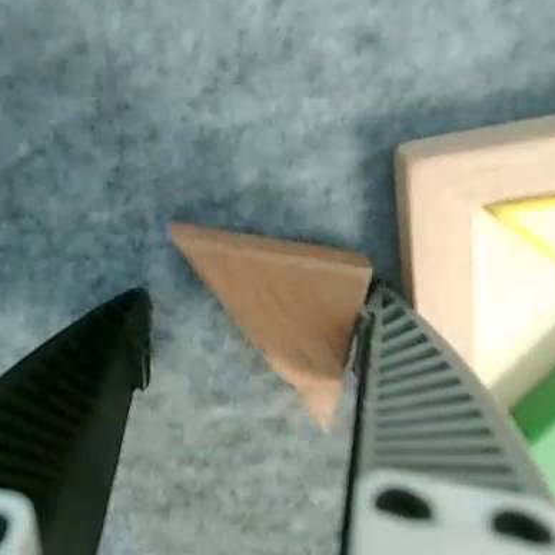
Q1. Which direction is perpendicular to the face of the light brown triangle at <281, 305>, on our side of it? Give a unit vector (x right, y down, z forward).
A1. [-0.04, 0.55, -0.83]

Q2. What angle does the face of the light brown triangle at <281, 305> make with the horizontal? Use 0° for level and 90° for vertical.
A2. 8 degrees

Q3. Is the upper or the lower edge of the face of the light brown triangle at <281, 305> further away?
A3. Lower

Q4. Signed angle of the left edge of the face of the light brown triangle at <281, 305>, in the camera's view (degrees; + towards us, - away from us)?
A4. -2

